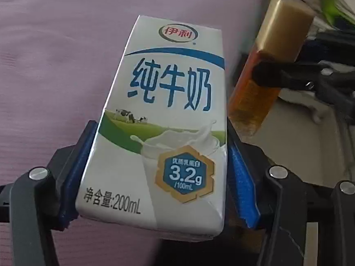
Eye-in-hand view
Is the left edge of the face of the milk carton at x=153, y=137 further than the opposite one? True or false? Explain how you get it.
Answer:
Normal (right, down, forward): (0.20, -0.47, -0.86)
Result: False.
